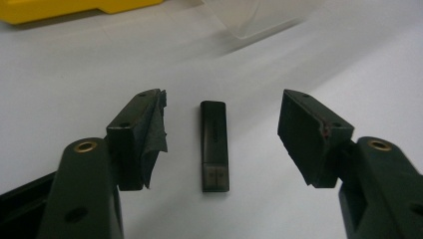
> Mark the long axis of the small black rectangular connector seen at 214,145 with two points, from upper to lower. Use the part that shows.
213,100 and 215,191
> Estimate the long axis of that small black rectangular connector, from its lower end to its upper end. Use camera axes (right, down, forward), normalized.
x=-0.02, y=-0.89, z=0.46
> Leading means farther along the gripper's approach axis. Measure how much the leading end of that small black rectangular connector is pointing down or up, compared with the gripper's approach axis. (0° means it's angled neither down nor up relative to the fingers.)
45 degrees up
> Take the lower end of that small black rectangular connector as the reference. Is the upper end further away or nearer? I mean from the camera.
Further away
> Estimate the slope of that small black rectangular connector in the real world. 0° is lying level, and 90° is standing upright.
1 degree
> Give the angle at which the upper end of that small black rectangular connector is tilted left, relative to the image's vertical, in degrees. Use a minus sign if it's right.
1
